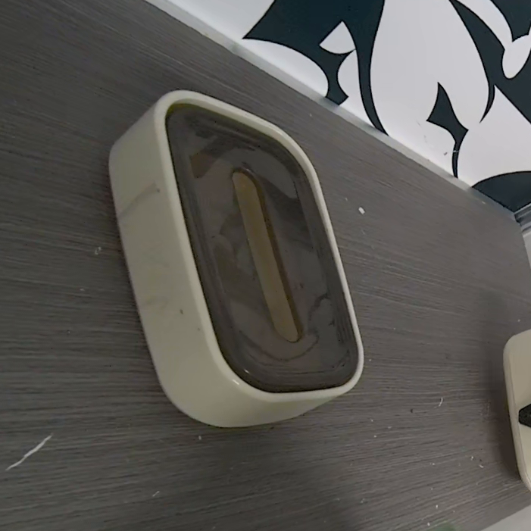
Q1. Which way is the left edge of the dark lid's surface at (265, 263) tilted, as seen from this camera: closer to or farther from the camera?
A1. Closer to the camera

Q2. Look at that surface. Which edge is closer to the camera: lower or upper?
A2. The lower edge

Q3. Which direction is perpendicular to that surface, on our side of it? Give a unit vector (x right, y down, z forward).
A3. [0.57, -0.42, -0.70]

